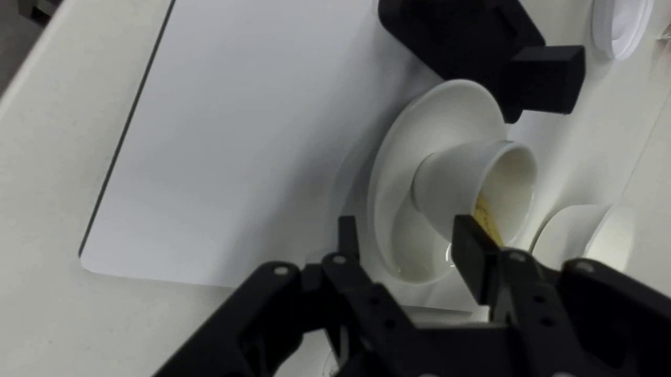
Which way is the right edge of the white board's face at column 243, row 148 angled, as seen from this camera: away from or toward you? Away
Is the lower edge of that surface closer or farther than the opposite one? Farther
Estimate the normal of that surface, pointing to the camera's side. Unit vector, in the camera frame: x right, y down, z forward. [0.60, 0.26, -0.76]
